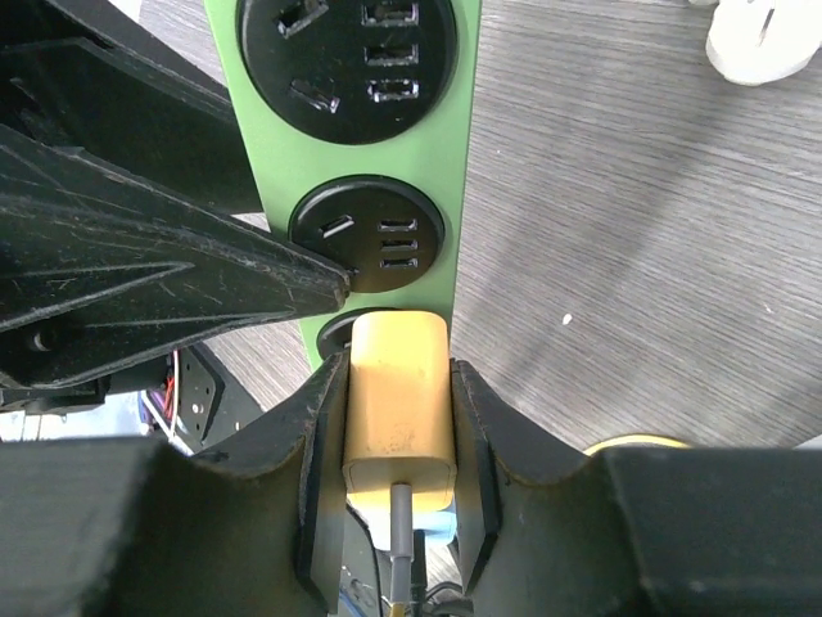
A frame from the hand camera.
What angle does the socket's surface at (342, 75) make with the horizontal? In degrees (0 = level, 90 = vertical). 60 degrees.
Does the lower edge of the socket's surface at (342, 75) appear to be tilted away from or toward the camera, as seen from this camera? Away from the camera.
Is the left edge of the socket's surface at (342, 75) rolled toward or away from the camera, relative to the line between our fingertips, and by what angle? Toward the camera by 1 degree.
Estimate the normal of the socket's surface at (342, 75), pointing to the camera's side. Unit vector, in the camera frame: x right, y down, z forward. (0.02, 0.77, -0.64)
